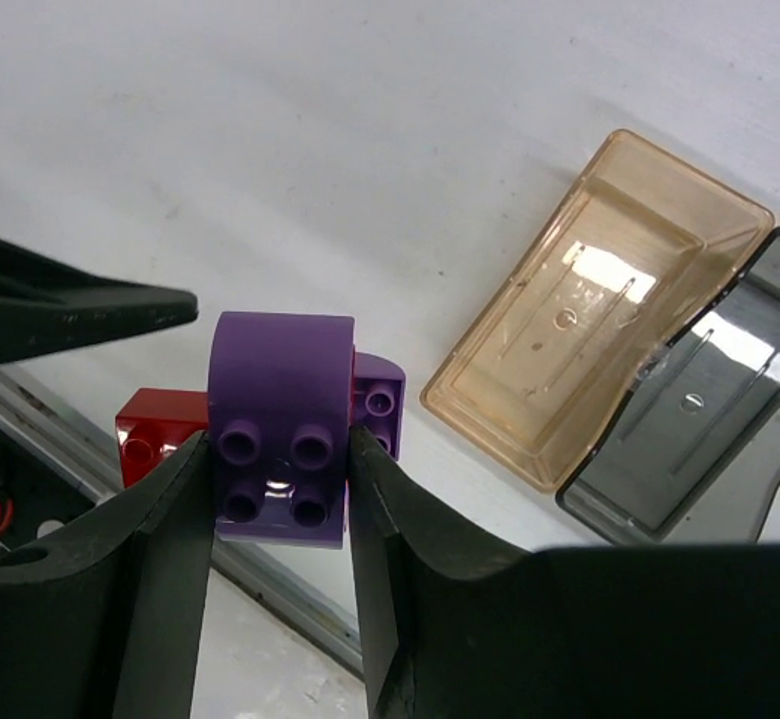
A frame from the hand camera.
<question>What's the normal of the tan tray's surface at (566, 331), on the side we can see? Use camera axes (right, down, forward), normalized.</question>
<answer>x=-0.14, y=0.04, z=-0.99</answer>
